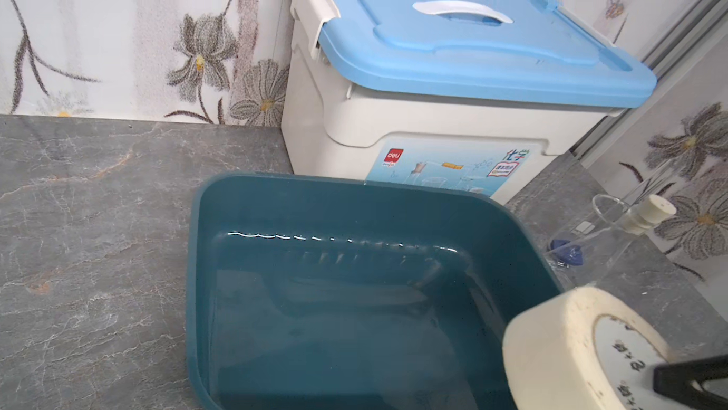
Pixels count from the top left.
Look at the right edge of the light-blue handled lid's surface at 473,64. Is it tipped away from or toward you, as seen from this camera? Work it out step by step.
Normal (right, down, forward): [0.39, -0.70, -0.60]
Result: Away from me

